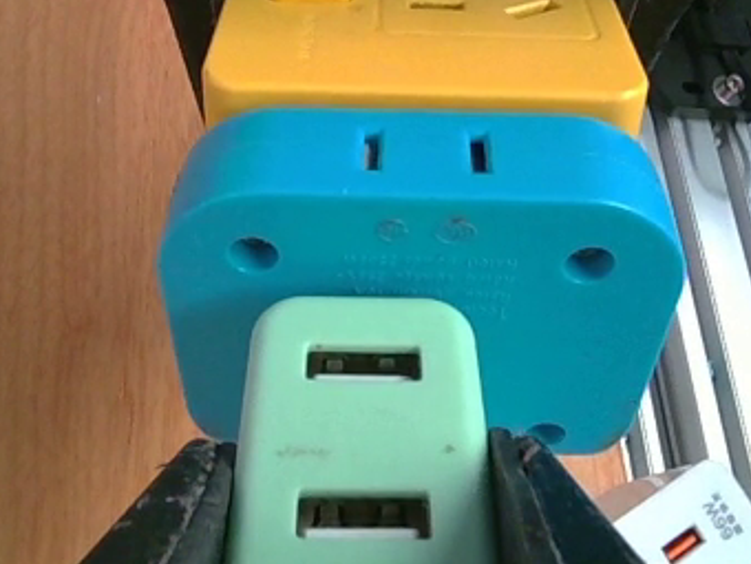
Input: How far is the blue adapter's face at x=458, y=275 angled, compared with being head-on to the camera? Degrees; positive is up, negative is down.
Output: -43
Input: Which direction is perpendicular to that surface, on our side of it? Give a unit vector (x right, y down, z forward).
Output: x=-0.02, y=0.68, z=-0.73
